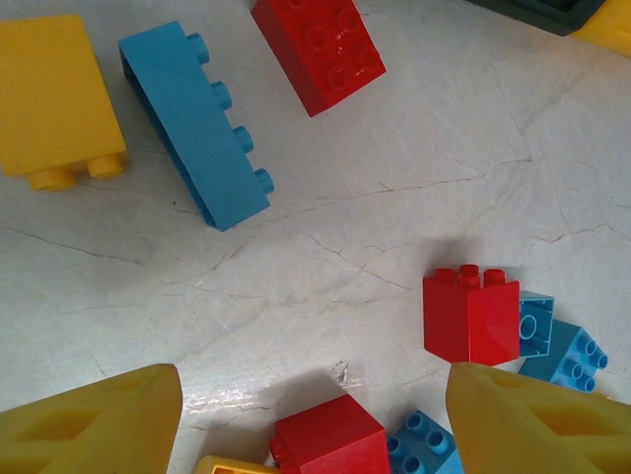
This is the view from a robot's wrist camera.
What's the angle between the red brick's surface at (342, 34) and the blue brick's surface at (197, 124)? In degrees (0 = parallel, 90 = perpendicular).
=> 1 degree
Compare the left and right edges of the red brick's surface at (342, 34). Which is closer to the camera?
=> the left edge
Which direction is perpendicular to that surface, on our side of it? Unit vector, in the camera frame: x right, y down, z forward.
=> x=0.39, y=0.11, z=-0.92
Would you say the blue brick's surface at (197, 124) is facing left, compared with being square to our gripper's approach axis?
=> no
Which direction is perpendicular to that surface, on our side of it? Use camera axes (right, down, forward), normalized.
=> x=0.38, y=0.09, z=-0.92
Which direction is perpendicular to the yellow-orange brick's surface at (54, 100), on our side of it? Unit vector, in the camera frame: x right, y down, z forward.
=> x=0.40, y=0.08, z=-0.91
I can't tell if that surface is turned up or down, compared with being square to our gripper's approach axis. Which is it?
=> up
